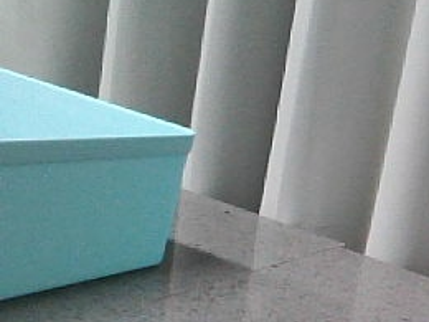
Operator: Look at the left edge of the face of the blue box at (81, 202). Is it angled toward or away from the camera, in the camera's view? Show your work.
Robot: Normal (right, down, forward): x=0.74, y=0.34, z=-0.57
Result: Toward the camera.
